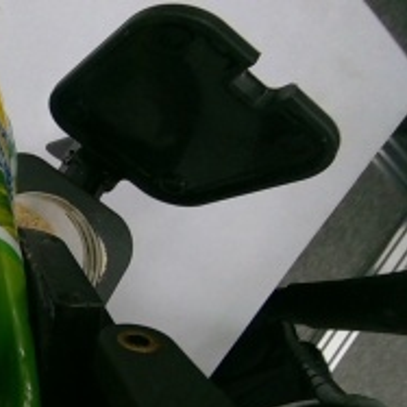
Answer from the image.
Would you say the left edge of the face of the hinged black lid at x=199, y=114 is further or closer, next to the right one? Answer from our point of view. Further
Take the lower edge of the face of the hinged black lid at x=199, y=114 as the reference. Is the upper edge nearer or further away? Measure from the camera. Nearer
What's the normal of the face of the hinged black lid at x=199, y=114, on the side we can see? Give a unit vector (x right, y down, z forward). (-0.33, 0.78, -0.53)
